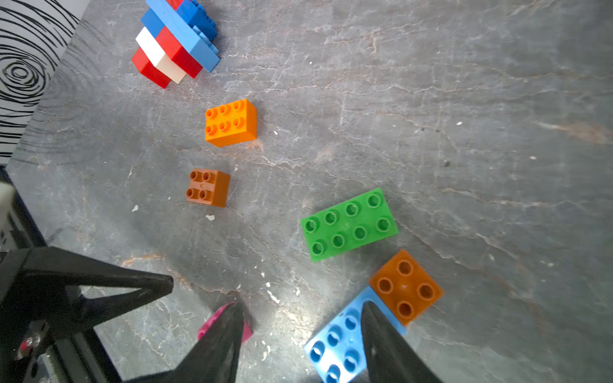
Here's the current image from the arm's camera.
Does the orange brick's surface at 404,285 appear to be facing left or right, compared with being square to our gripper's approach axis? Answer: Left
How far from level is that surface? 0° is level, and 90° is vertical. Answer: 2 deg
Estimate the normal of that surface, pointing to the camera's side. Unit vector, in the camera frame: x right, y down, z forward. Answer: (-0.34, -0.17, -0.92)
